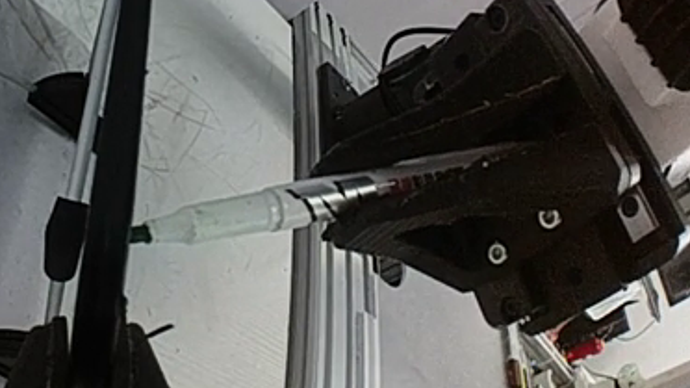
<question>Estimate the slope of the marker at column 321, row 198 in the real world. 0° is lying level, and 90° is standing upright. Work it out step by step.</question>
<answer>Ends: left column 130, row 239; right column 510, row 143
Axis, right to left (right, down, forward): x=-0.79, y=0.19, z=-0.58
Up: x=0.82, y=-0.41, z=-0.40
Result: 30 degrees</answer>
